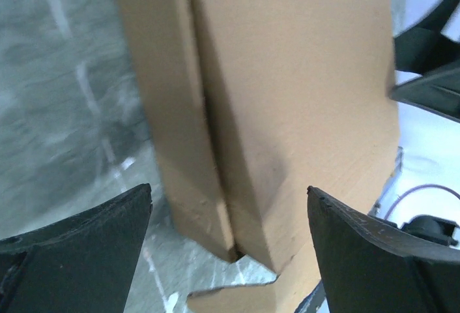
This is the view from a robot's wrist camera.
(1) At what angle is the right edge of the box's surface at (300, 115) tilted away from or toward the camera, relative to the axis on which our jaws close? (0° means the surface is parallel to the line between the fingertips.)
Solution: 46° away
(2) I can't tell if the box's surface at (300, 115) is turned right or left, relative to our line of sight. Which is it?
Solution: right
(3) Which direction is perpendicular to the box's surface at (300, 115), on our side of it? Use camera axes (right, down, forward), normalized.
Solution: x=0.69, y=0.07, z=-0.72
